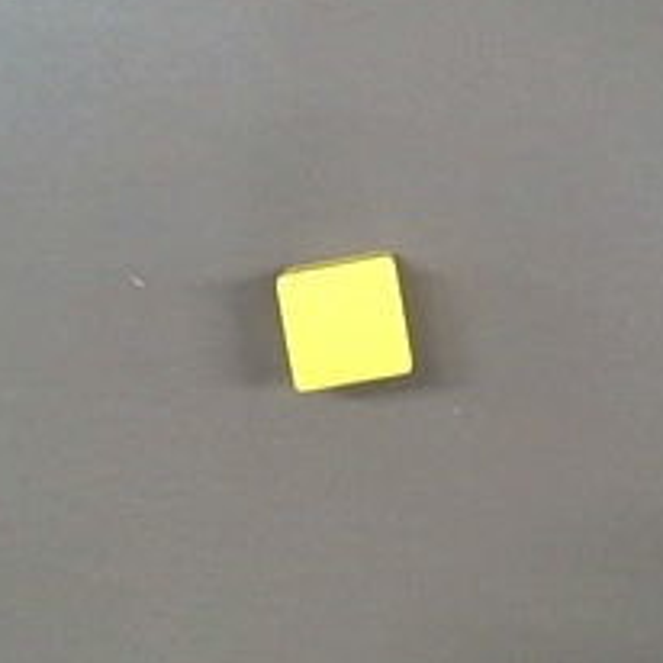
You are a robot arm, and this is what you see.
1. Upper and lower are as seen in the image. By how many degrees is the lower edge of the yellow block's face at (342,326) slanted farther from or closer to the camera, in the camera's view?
Farther by 7 deg.
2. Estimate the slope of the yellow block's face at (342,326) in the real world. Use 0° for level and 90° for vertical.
1 deg.
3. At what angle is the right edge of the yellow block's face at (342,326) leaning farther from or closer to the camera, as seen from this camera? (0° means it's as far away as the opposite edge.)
Closer by 1 deg.
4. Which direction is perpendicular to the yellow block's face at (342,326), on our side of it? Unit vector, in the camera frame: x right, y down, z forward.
(-0.02, 0.12, -0.99)
